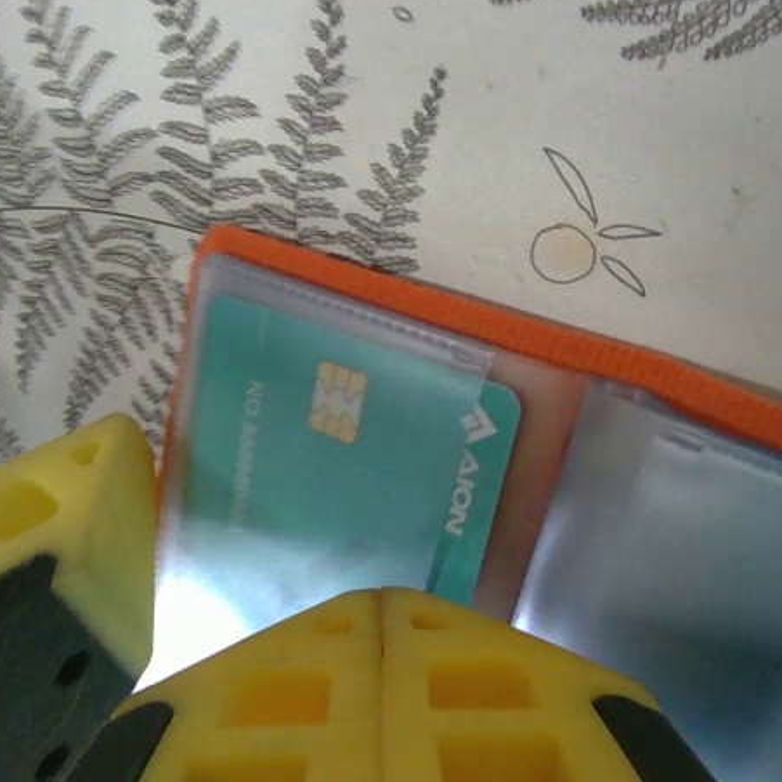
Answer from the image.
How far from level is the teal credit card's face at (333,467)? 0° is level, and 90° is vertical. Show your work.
Normal (right, down, forward): [-0.48, 0.16, -0.86]
Up: [-0.47, 0.19, -0.86]
Result: 2°.
